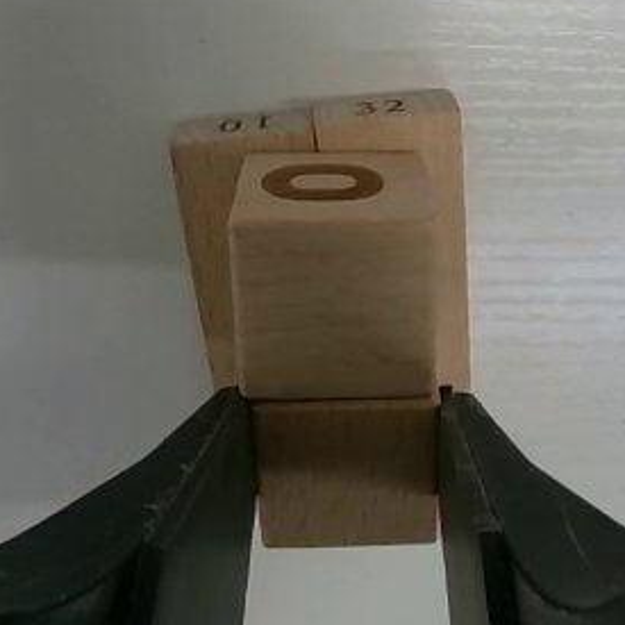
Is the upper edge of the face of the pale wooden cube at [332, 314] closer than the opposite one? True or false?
True.
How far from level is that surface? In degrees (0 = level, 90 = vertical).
3°.
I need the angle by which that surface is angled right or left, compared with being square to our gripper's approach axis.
1° right.
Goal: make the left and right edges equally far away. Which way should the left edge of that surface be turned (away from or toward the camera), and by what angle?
Turn it 2° toward the camera.
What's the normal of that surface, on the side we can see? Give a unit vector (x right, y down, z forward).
x=-0.05, y=0.45, z=-0.89
